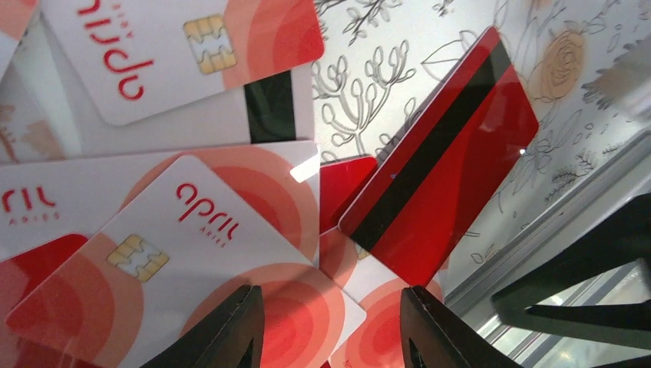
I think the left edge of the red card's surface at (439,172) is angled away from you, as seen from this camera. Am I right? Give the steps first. Normal (right, down, forward): [0.44, 0.29, -0.85]
Result: no
